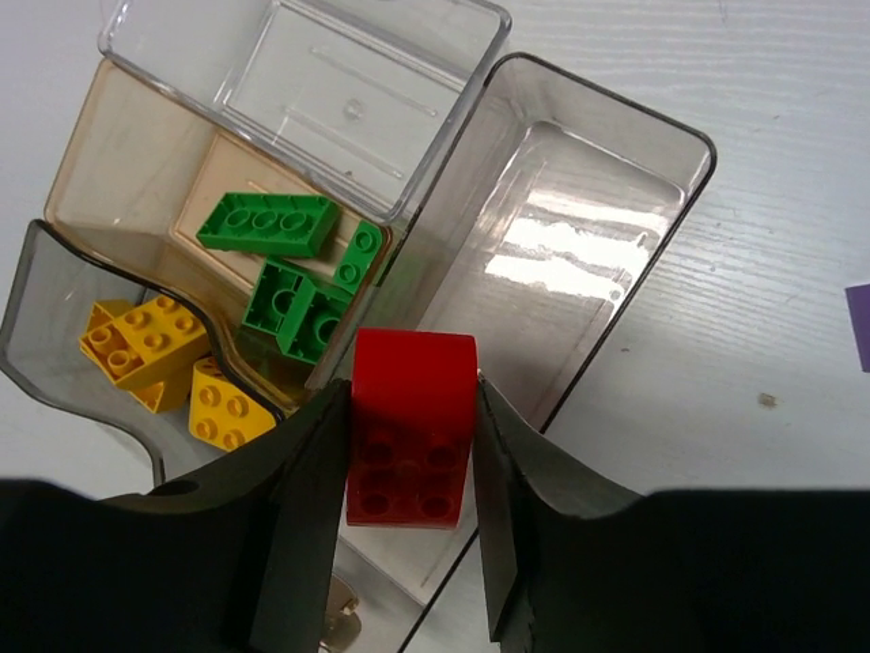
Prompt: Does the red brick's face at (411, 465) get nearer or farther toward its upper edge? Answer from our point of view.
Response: Nearer

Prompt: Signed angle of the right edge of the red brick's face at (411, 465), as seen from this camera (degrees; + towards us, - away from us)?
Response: -1

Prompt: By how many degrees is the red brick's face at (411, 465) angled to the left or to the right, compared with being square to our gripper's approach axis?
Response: Right by 4 degrees

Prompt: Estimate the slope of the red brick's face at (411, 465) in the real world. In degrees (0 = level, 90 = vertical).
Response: 32 degrees

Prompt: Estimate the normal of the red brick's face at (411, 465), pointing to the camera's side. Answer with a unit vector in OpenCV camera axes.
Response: x=0.06, y=0.40, z=-0.91

